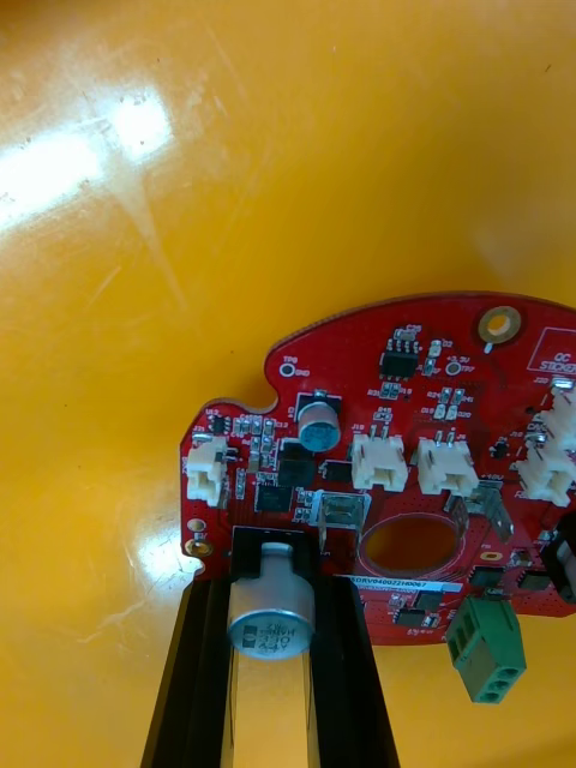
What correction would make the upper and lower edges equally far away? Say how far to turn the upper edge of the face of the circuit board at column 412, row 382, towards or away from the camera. turn it away from the camera by 30°
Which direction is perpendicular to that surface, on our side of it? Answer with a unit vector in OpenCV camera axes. [0.01, 0.48, -0.87]
